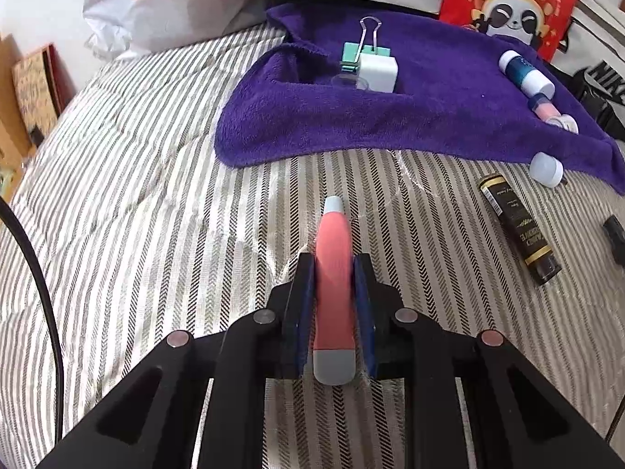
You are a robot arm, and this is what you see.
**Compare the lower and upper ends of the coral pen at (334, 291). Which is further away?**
Upper

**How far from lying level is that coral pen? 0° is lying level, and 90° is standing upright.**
6°

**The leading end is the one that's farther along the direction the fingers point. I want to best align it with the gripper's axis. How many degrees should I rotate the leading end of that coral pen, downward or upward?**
Turn it down by 43°

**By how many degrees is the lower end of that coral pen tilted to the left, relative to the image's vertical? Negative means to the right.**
1

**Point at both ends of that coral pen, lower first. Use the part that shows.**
(333, 385) and (335, 196)

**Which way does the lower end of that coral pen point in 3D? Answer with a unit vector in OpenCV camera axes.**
[-0.05, 0.92, -0.39]

